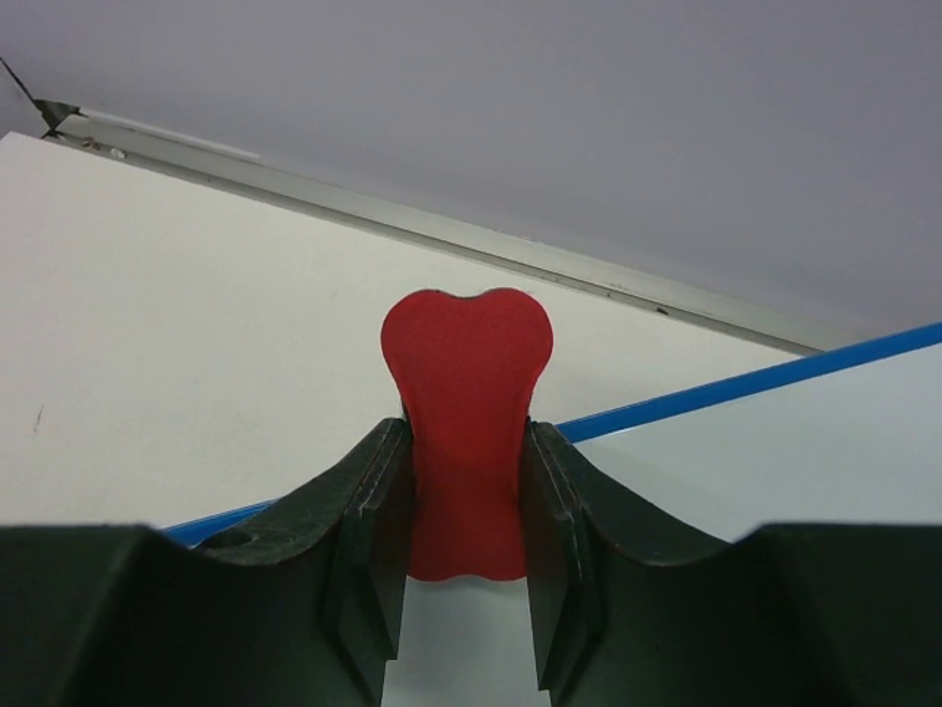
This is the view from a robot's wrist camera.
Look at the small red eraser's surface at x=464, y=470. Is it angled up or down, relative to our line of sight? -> Down
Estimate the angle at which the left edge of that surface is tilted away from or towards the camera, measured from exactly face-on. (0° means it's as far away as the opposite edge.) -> Towards by 1 degree
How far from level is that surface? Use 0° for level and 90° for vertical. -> 45 degrees
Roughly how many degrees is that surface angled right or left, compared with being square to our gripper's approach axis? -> Right by 1 degree
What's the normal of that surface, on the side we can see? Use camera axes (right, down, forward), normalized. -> x=0.03, y=0.25, z=-0.97
